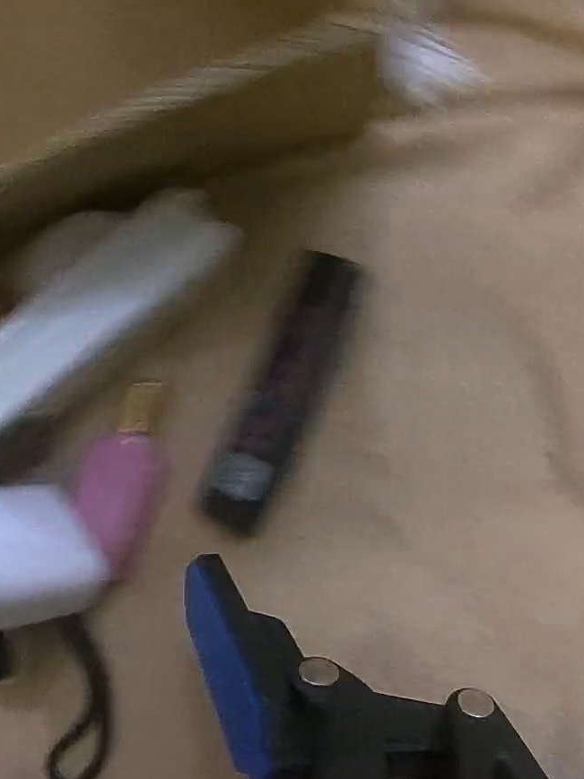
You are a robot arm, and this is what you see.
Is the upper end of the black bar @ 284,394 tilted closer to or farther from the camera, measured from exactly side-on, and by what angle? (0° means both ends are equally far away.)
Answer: Farther from the camera by 2°.
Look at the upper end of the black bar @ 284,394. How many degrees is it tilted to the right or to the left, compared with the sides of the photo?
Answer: To the right by 24°.
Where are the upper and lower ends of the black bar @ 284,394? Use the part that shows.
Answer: 342,257 and 219,527
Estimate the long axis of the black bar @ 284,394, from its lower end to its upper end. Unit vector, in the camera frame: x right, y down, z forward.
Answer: (0.43, -0.90, 0.05)
